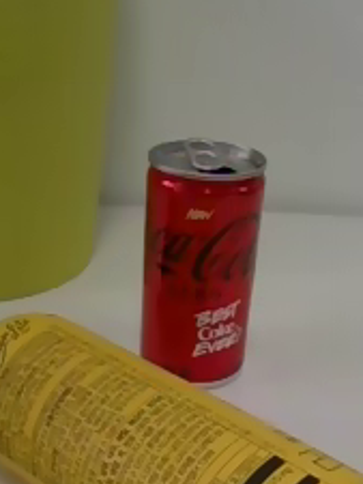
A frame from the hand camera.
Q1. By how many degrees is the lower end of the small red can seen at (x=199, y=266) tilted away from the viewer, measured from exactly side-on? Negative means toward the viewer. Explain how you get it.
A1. Ends: lower (x=186, y=383); upper (x=213, y=140)
Axis, upper to lower (right, down, forward): (-0.09, 0.93, 0.37)
Result: 23

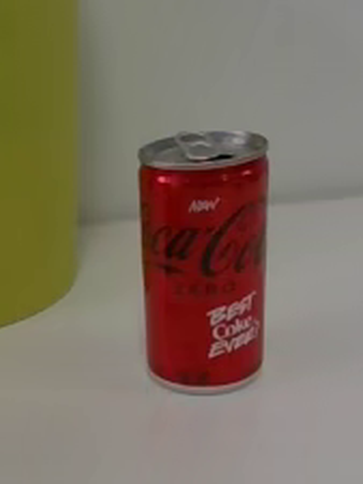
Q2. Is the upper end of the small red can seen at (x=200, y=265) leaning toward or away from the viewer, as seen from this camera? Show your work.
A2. Ends: upper (x=196, y=133); lower (x=204, y=392)
Axis, lower to upper (right, down, forward): (-0.06, -0.94, -0.35)
Result: toward

